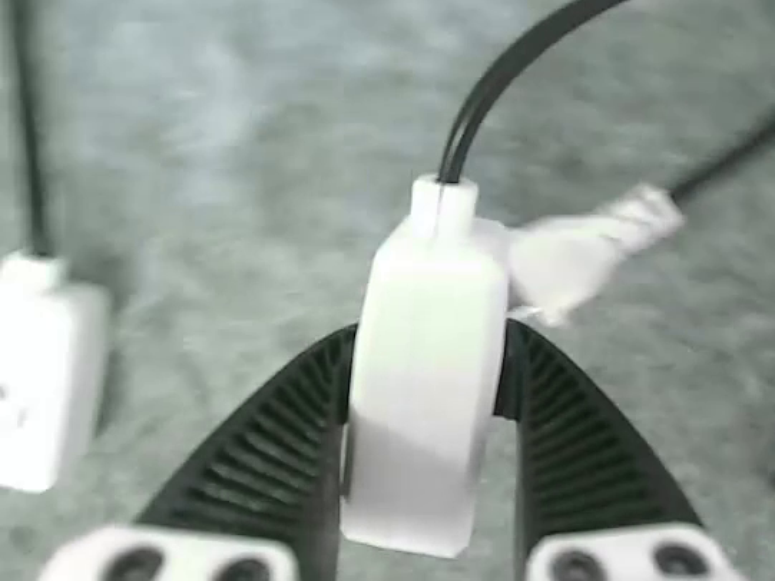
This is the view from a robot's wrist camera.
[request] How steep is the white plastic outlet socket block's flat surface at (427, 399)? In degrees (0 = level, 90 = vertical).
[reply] 10°
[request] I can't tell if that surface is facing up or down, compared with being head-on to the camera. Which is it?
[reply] down
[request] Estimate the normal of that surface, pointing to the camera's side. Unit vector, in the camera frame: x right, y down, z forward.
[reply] [-0.05, 0.18, -0.98]
